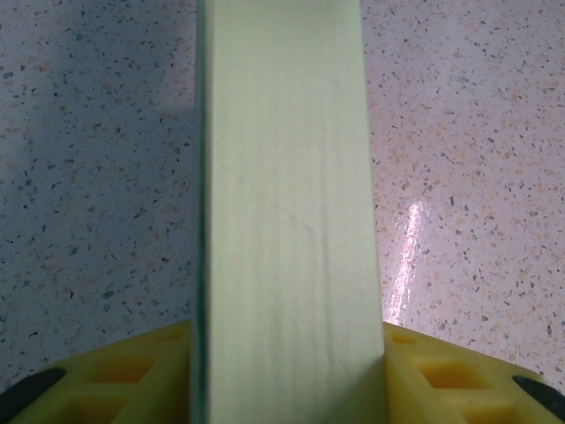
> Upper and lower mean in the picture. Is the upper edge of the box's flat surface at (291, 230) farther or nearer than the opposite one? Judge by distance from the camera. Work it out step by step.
Normal (right, down, forward): (0.24, -0.19, -0.95)
Result: farther
